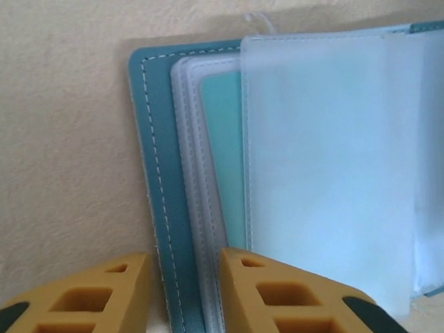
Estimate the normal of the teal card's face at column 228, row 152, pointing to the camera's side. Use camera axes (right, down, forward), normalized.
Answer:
(0.34, 0.16, -0.93)
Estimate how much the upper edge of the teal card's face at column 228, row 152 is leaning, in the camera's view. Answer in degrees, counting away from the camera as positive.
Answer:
-7
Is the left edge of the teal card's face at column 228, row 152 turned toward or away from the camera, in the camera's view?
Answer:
Toward.
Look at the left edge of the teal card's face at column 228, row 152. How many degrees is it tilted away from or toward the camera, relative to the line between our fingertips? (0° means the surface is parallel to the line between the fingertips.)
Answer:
13° toward.
